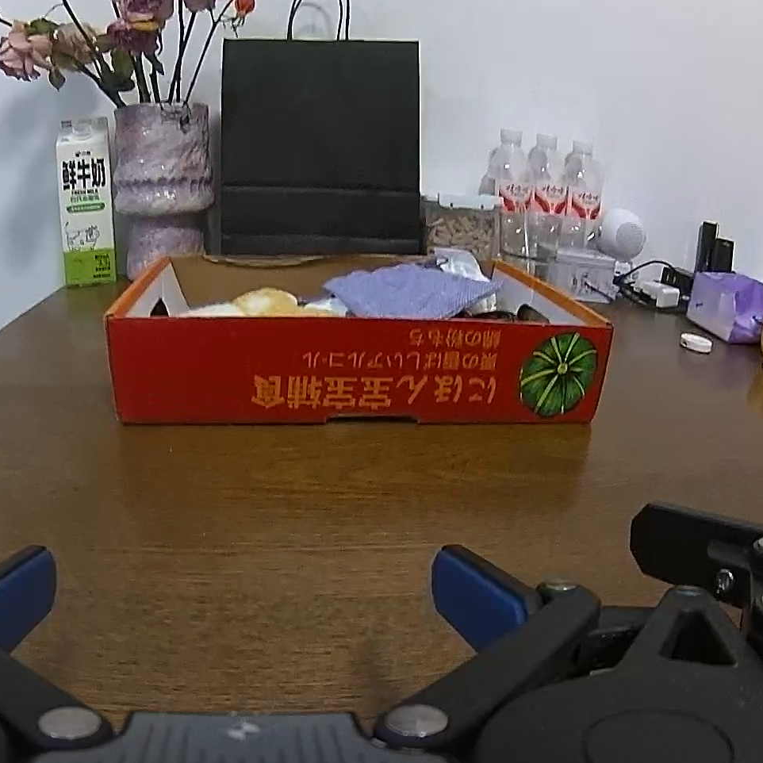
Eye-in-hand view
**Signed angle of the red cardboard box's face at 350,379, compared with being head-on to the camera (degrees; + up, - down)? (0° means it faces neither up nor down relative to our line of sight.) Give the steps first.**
Normal (right, down, forward): (0.17, 0.41, -0.89)
Result: -24

